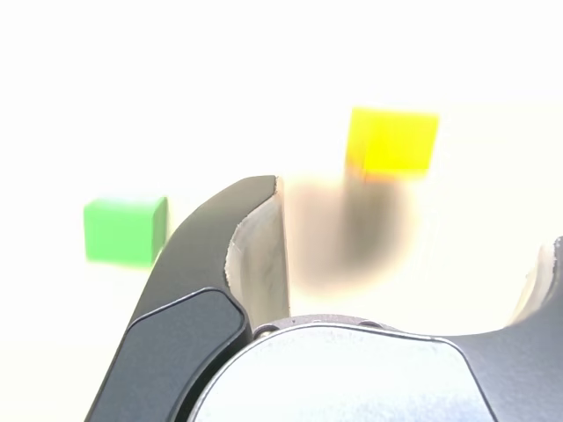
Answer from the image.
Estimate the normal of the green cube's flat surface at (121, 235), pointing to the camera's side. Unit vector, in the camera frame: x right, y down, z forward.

(0.09, 0.28, -0.95)

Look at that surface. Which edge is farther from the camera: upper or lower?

The lower edge.

